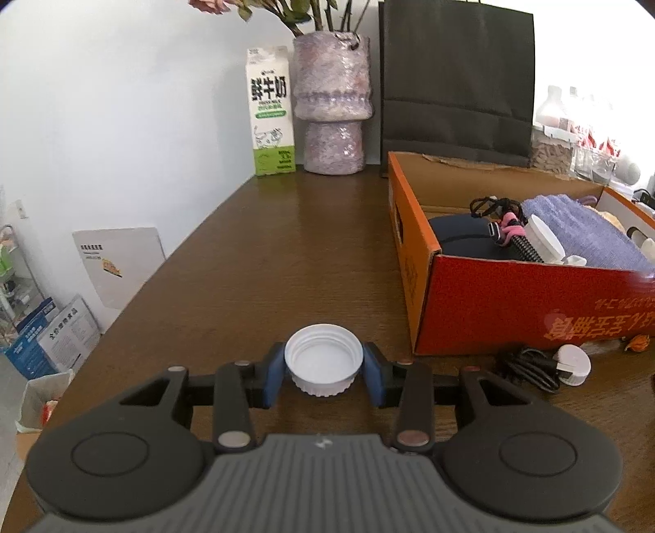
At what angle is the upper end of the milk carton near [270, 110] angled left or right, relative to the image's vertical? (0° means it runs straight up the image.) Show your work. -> Ends: upper [266, 46]; lower [276, 174]
Result: left by 5°
